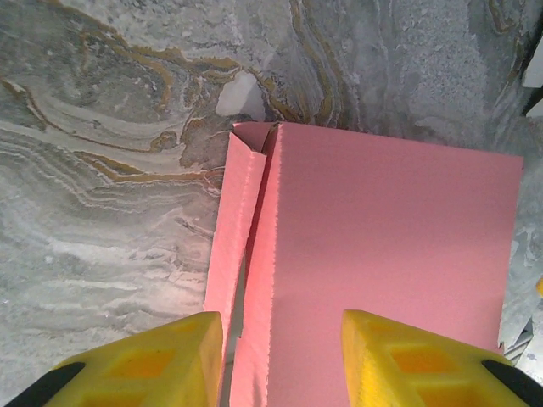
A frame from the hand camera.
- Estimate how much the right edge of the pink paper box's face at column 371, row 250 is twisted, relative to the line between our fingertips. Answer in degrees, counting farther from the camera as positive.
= 34
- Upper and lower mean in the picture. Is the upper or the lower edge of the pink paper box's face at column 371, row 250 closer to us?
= Upper.
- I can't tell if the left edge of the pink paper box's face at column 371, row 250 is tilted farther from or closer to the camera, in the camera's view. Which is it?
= Closer.
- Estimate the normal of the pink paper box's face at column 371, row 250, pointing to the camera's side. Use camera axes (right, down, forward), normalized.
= (0.53, 0.13, -0.84)
